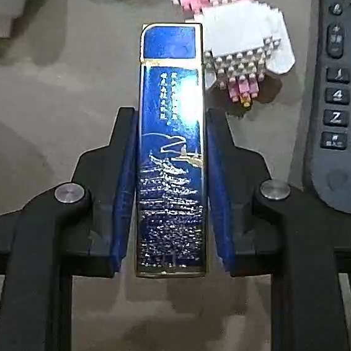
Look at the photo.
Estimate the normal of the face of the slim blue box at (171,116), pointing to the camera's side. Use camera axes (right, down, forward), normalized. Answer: x=0.01, y=-0.14, z=-0.99
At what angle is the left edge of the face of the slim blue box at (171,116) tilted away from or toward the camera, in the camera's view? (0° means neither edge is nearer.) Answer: 0 degrees
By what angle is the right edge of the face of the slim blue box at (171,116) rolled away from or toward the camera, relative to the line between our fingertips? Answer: toward by 1 degree
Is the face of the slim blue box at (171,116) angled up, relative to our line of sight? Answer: yes
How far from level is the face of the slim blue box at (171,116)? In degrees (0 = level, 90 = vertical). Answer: 9 degrees
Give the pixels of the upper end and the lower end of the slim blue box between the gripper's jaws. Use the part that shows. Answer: (173,23) and (170,278)
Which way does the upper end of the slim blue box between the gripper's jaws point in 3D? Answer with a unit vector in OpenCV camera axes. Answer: x=0.01, y=-0.99, z=0.11
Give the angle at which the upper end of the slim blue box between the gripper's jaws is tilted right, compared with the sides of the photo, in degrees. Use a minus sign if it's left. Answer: 1
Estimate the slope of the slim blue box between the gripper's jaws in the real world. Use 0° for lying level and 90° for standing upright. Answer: 1 degree
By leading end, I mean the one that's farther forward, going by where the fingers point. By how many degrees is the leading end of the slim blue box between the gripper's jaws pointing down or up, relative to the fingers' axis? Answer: up by 47 degrees
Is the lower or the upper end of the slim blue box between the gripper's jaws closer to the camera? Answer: lower
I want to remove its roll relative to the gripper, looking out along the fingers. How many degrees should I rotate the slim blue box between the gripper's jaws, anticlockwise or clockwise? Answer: turn it anticlockwise by 1 degree
